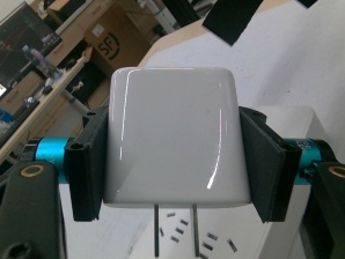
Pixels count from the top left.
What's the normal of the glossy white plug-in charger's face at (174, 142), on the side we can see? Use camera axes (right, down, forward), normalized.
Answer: [0.07, -0.30, -0.95]
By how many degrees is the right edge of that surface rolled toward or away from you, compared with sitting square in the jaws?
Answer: 1 degree toward
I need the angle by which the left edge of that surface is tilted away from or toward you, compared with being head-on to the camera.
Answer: 4 degrees toward
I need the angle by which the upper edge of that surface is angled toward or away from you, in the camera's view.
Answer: 15 degrees away
